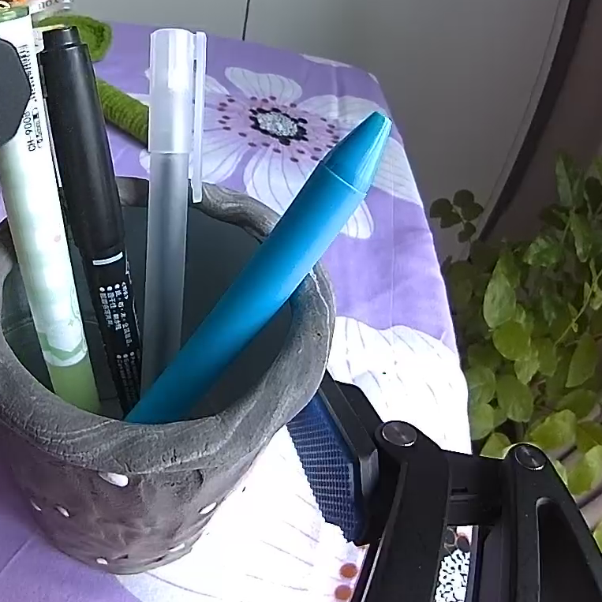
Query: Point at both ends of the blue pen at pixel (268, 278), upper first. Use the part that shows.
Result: (383, 114) and (140, 432)
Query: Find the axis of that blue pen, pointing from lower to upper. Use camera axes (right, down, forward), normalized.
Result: (0.60, -0.74, -0.30)
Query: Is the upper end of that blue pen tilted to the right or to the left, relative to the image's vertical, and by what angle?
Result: 37° right.
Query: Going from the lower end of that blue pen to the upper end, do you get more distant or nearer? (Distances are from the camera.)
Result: Nearer.
